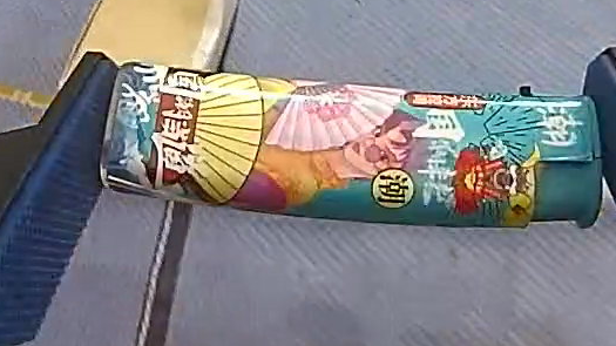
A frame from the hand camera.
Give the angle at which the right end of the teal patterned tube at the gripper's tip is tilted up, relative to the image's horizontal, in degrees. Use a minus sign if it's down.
-5
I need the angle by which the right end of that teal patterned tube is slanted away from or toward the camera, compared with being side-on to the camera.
0°
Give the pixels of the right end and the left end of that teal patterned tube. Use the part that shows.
column 603, row 165 and column 105, row 122
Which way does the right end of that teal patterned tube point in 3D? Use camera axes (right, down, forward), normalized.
x=0.99, y=0.10, z=-0.06
